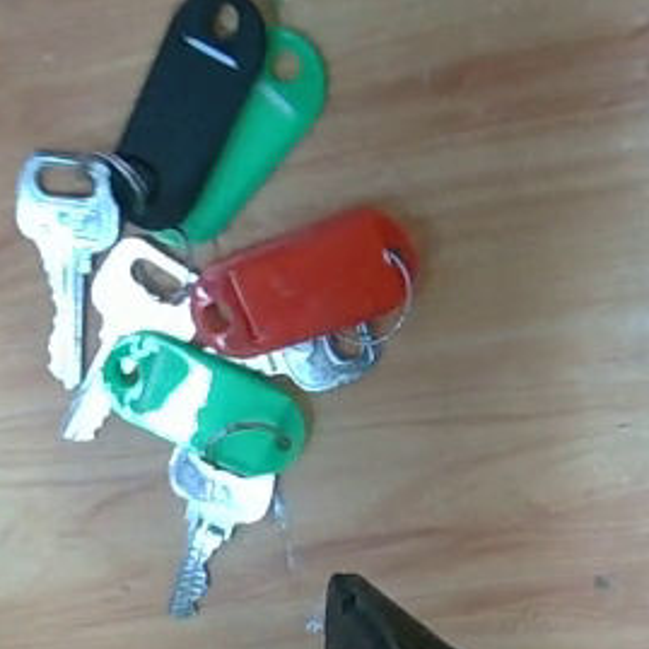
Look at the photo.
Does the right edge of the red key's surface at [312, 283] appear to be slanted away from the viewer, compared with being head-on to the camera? no
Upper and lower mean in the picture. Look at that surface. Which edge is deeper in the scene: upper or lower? lower
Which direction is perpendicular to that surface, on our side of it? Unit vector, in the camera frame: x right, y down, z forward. [-0.22, 0.24, -0.94]
